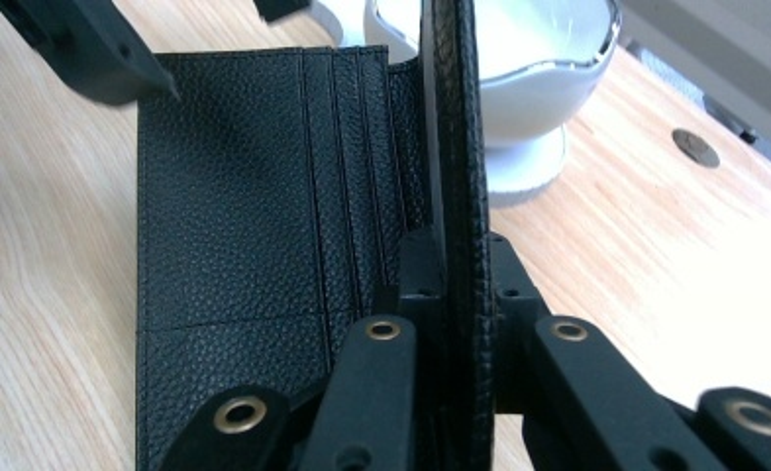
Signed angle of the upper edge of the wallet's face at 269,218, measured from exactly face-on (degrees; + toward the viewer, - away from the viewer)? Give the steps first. Normal (right, down, forward): [0.05, -0.19, -0.98]
Result: -14
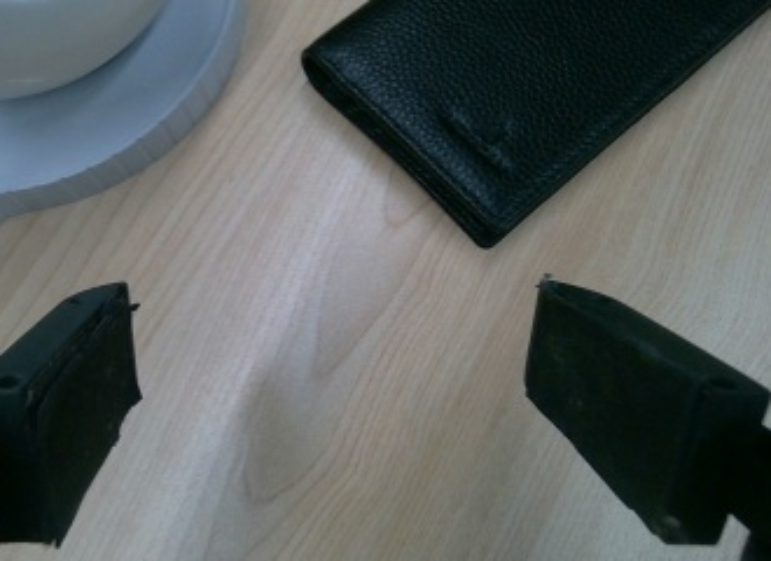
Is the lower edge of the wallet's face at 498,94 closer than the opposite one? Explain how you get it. Normal (right, down, forward): [0.13, -0.27, -0.95]
Result: yes
